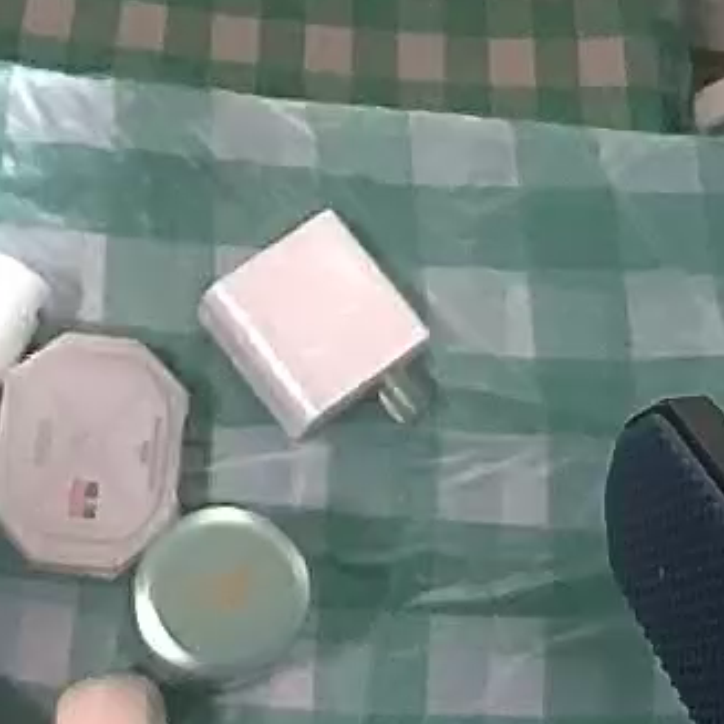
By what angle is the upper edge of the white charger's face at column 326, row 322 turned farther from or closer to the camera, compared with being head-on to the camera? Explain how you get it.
Normal (right, down, forward): x=0.20, y=-0.31, z=-0.93
Result: 20 degrees farther

